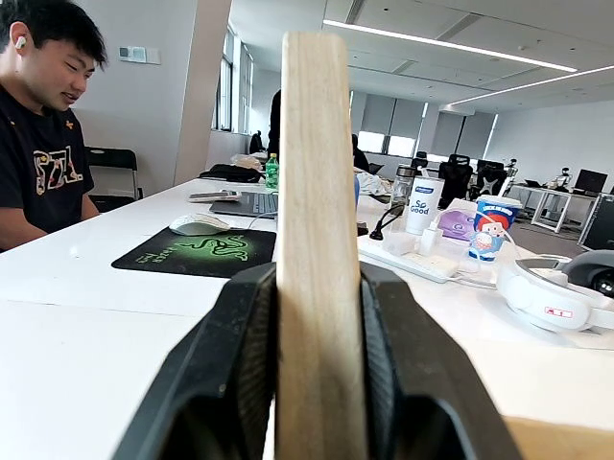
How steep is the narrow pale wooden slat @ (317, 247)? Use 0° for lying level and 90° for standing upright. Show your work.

Ends: upper (312, 32); lower (322, 459)
Axis, lower to upper (right, down, forward): x=-0.01, y=-0.91, z=0.41
Up: x=0.12, y=-0.96, z=-0.27
Result: 50°.

